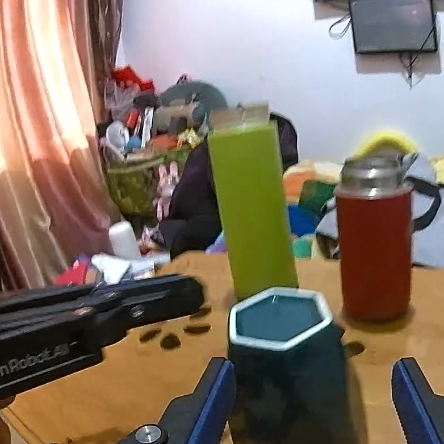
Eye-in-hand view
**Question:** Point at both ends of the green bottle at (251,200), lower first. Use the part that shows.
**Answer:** (266,295) and (238,106)

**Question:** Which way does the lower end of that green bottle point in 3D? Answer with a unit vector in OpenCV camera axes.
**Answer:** (0.19, 0.94, 0.27)

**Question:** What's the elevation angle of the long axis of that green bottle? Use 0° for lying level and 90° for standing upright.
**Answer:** 89 degrees.

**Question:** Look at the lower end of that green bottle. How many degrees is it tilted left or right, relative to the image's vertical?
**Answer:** Right by 9 degrees.

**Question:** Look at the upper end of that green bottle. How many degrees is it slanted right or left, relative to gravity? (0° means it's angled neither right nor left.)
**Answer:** 0 degrees.

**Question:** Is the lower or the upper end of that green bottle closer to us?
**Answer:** Upper.

